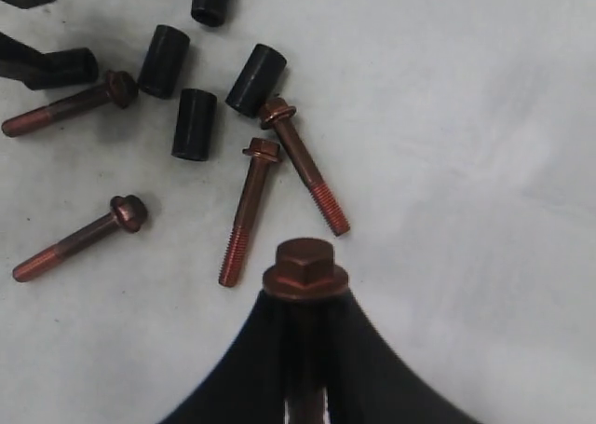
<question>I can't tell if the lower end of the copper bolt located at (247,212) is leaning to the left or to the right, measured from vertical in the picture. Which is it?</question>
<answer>Left.</answer>
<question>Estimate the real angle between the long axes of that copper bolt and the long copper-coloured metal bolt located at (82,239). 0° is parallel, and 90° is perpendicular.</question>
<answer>46°.</answer>
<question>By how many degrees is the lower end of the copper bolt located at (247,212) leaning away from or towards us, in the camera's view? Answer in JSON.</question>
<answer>{"direction": "away", "degrees": 4}</answer>
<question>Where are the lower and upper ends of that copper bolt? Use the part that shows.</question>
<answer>(226,287) and (266,140)</answer>
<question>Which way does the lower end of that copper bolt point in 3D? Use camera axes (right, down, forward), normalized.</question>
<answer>(-0.26, 0.97, 0.03)</answer>
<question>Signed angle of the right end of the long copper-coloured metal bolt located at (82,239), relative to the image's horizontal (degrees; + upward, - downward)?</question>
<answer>31</answer>
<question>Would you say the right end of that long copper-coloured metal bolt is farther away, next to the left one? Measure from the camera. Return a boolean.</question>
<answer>False</answer>
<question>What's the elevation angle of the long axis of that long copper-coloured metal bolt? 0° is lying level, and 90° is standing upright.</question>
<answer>6°.</answer>
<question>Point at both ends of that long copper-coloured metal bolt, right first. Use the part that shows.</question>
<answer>(143,202) and (15,279)</answer>
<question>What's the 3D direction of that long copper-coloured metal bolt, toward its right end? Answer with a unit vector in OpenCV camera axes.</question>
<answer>(0.86, -0.49, -0.17)</answer>
